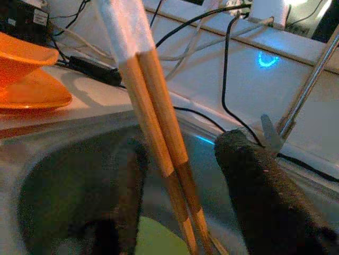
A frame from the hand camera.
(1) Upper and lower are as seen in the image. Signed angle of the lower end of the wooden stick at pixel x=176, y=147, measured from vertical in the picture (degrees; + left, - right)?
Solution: -18
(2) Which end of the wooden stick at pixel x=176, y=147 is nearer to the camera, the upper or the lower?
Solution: upper
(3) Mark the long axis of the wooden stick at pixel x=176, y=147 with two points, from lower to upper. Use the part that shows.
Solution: x=210, y=254 and x=145, y=51
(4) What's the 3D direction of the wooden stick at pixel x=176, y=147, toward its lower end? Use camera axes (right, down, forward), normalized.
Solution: [0.26, 0.82, 0.50]
